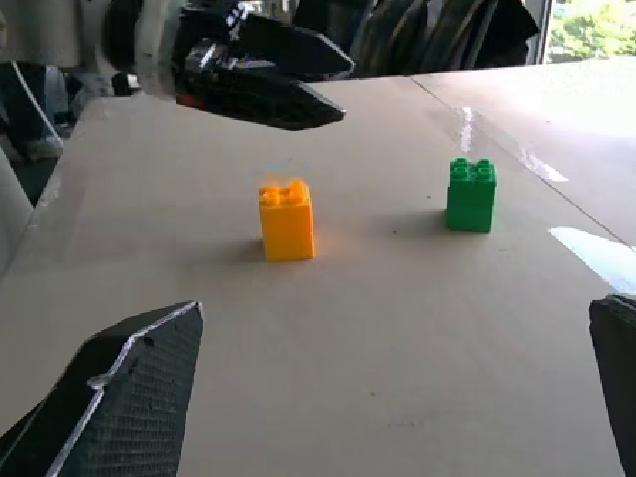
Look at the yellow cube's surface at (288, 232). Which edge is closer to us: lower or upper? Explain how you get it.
Normal (right, down, forward): (0.06, 0.57, -0.82)
Result: the upper edge

